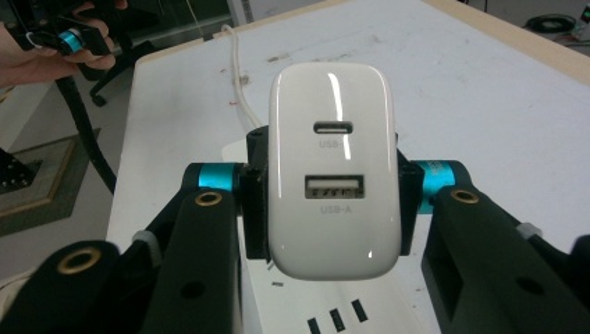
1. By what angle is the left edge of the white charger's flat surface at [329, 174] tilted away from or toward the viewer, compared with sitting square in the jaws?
0 deg.
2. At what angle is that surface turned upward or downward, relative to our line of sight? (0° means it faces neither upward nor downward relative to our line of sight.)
4 deg up.
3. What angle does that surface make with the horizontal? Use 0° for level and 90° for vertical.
39 deg.
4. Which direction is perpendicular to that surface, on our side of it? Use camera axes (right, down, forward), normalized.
(0.01, -0.09, -1.00)
